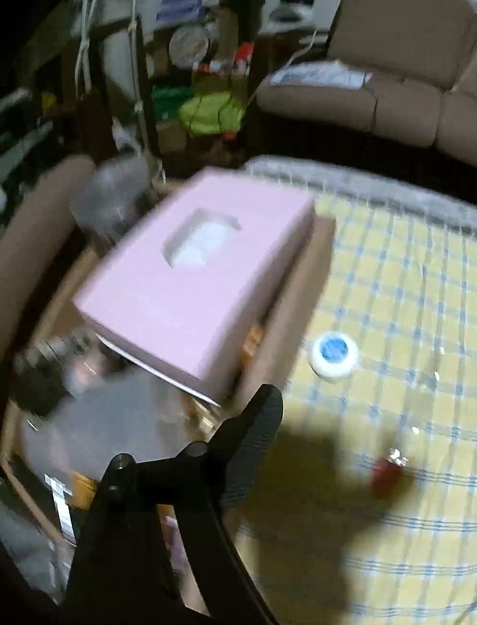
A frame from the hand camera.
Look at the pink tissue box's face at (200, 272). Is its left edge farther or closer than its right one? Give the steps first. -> Normal (right, down, forward): x=-0.14, y=-0.57, z=-0.81
Result: Farther
